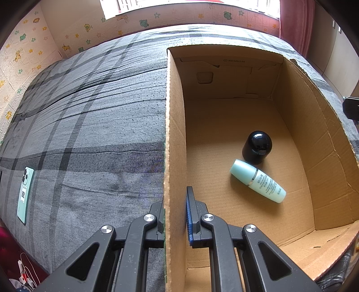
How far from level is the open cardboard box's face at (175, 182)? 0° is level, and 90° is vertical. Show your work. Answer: Normal (right, down, forward): x=0.95, y=-0.17, z=-0.25
Up: x=-0.07, y=-0.51, z=-0.85
Result: 76 deg
